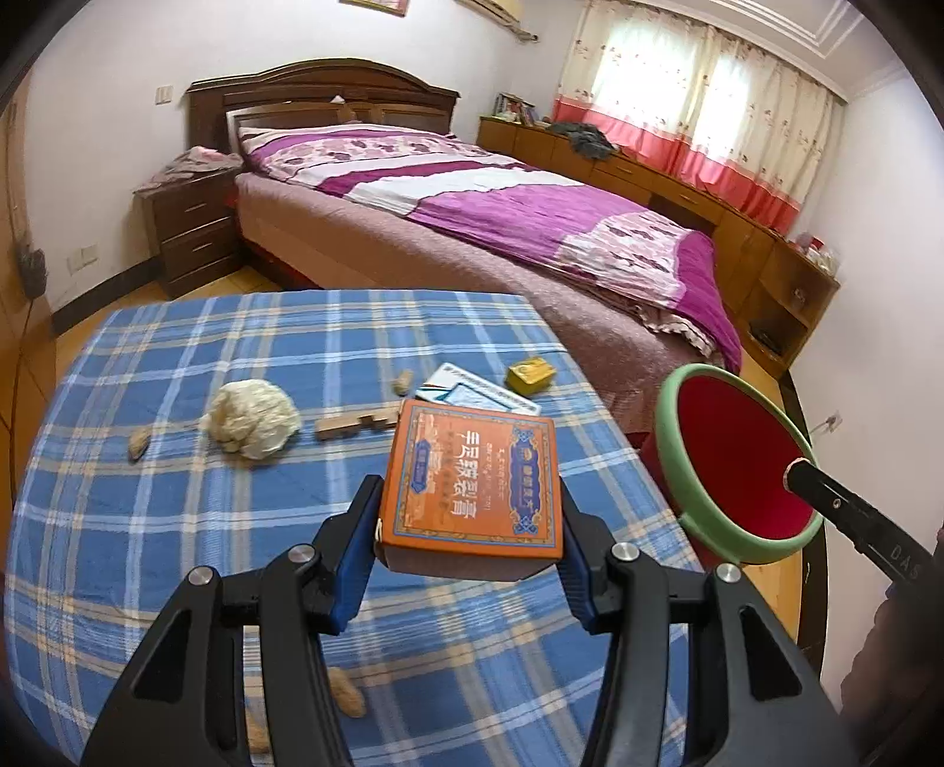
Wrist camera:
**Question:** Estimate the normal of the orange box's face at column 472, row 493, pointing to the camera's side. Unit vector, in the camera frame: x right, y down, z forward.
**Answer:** (0.14, -0.58, -0.80)

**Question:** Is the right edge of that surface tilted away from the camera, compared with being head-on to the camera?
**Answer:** yes

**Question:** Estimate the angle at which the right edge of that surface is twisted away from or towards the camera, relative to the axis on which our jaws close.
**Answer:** away from the camera by 7 degrees

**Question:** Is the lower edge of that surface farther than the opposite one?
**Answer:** no

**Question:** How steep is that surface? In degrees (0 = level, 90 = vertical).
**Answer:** 12 degrees

